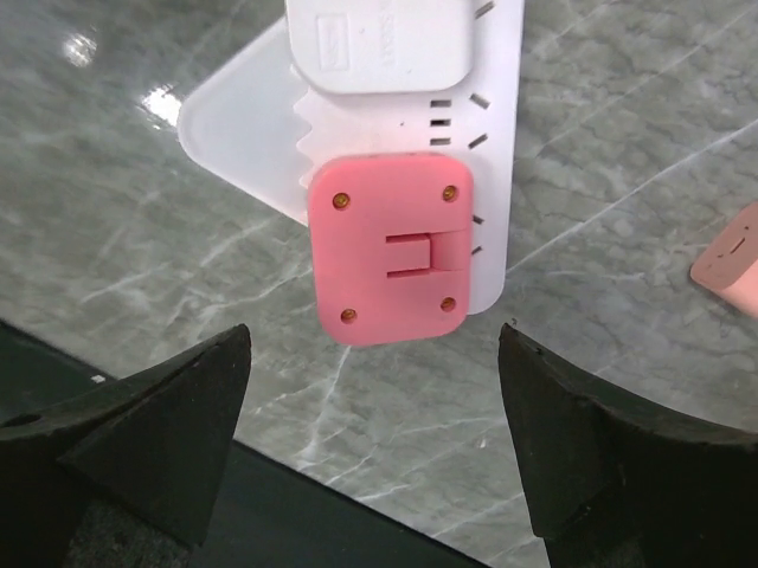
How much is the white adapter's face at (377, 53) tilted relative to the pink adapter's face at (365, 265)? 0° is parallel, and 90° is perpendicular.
4 degrees
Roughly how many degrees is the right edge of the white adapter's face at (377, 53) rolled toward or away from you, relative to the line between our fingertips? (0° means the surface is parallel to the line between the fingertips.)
8 degrees away
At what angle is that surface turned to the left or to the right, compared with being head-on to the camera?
6 degrees right
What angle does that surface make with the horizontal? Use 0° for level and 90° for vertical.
8 degrees
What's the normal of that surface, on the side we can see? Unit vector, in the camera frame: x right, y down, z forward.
[0.11, 0.41, -0.90]
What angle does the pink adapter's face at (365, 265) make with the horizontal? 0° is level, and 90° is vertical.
9 degrees
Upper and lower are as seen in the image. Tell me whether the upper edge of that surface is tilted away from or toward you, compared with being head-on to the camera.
Toward
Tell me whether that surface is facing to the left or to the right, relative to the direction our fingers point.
Right
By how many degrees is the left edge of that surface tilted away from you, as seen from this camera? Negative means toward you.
-7
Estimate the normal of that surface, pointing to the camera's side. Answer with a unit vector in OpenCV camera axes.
[0.15, 0.36, -0.92]
